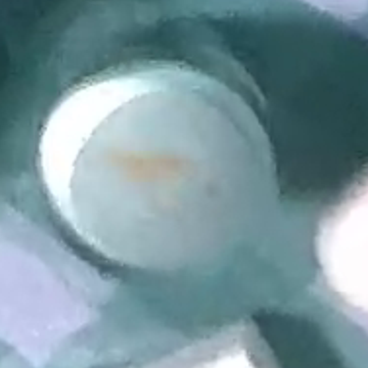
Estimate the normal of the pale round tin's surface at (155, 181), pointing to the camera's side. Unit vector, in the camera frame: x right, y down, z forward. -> x=-0.05, y=0.24, z=-0.97
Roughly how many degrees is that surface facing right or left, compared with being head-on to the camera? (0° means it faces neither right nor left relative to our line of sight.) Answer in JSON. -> {"direction": "left", "degrees": 5}
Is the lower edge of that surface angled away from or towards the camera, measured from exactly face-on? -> Away
